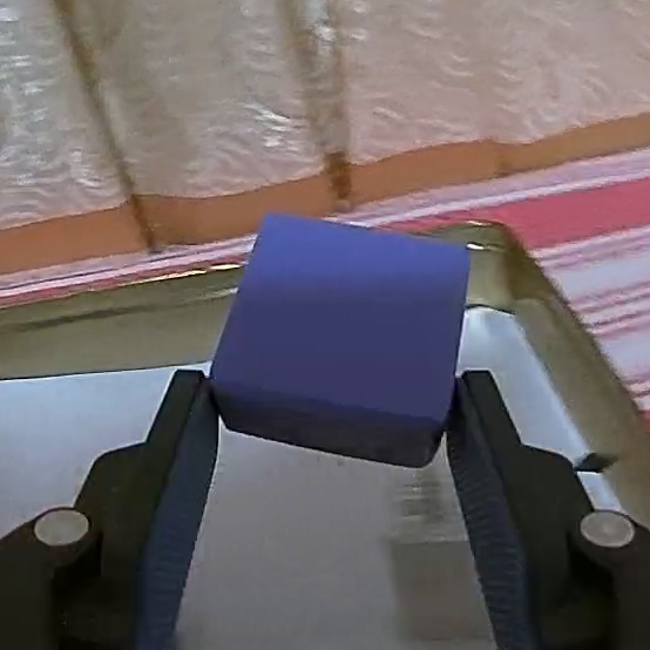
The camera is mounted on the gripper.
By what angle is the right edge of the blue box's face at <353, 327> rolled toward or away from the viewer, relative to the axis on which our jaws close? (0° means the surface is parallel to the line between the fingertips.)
2 degrees toward the viewer
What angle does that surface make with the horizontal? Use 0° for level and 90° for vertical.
25 degrees
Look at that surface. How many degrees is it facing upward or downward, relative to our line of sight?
29 degrees upward
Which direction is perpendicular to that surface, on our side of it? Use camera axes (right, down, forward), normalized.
x=-0.04, y=-0.48, z=-0.87
